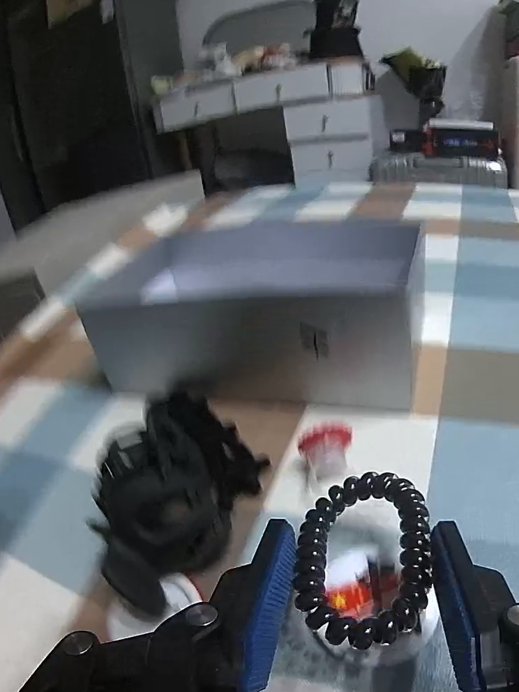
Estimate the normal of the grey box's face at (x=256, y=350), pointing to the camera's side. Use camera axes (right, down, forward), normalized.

[-0.36, 0.56, -0.75]

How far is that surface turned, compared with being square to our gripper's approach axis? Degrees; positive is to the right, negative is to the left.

-12

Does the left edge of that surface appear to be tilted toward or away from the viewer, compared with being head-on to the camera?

Away

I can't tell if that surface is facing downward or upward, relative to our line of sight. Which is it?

Down

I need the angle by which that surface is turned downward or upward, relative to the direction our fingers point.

Down by 29 deg

